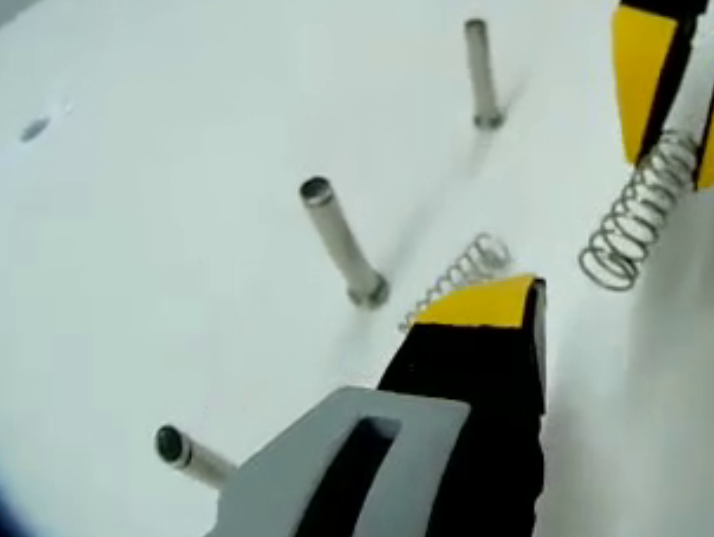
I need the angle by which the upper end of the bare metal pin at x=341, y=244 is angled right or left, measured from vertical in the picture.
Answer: left by 29 degrees
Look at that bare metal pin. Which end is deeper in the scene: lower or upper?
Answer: lower
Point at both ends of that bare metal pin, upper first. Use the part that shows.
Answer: x=308, y=179 and x=377, y=305
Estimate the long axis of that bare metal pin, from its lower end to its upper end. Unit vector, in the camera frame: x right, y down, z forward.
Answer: [-0.32, -0.57, -0.76]
